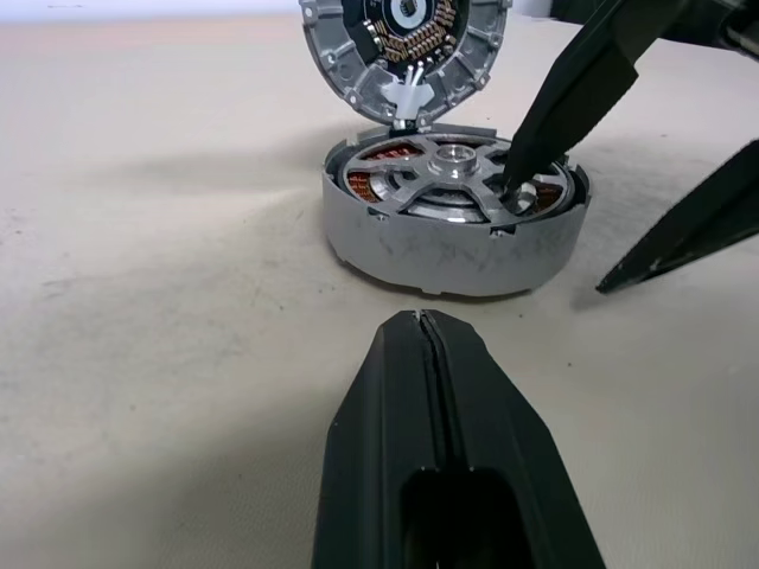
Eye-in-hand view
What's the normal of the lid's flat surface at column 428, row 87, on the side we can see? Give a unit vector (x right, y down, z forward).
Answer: (0.38, 0.10, -0.92)
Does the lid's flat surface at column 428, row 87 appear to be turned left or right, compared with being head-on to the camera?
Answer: Right.
